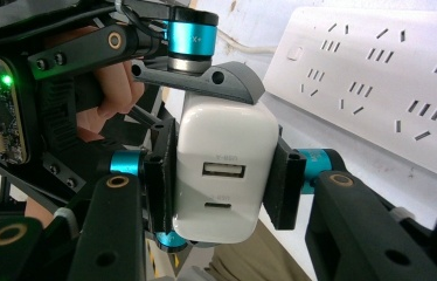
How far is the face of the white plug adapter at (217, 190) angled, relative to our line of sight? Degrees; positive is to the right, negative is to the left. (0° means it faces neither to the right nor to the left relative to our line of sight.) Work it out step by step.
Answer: Normal (right, down, forward): (0.10, 0.33, -0.94)
Result: 6
